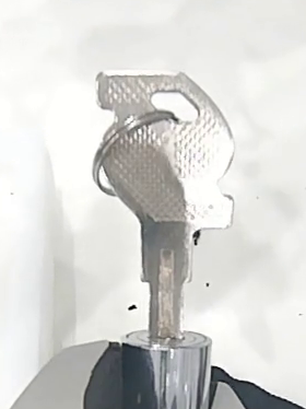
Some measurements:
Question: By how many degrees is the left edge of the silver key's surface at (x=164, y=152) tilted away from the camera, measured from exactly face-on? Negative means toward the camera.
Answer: -2

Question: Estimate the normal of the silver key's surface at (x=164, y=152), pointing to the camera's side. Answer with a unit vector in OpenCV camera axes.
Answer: x=0.01, y=-0.04, z=-1.00

